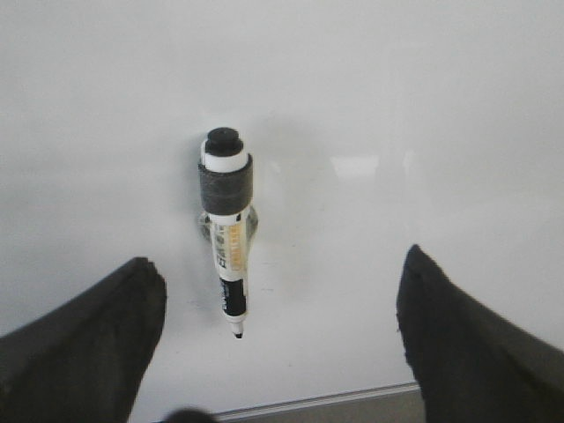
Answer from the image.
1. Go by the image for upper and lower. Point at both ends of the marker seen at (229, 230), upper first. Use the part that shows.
(222, 128) and (237, 338)
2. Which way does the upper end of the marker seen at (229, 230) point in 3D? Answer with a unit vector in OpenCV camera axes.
(0.02, -0.78, -0.62)
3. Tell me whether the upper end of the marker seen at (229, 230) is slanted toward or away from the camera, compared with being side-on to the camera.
Toward the camera
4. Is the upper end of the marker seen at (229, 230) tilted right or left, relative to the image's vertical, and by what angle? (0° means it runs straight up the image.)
Left by 4 deg
